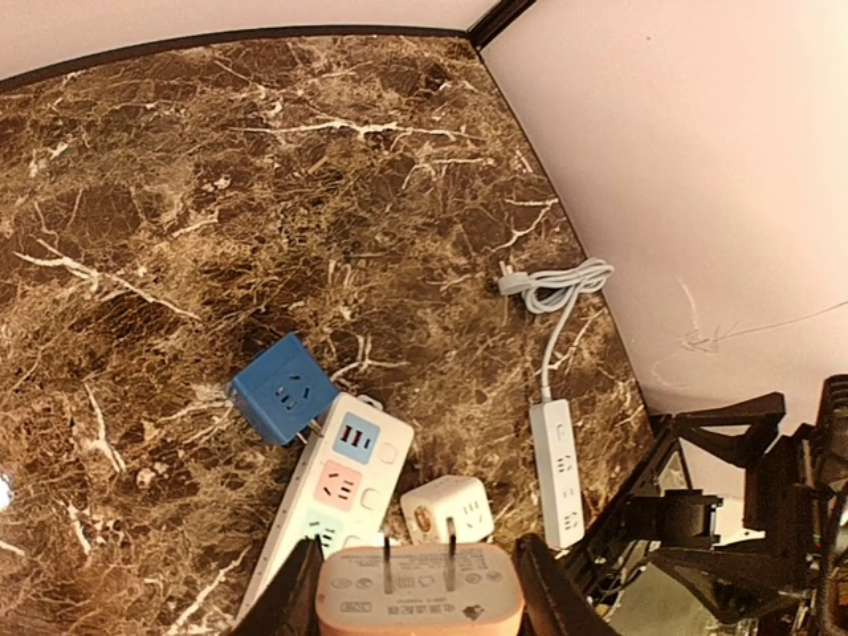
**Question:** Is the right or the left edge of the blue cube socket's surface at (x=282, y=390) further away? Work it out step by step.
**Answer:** Normal (right, down, forward): (0.54, -0.23, -0.81)
Result: the right edge

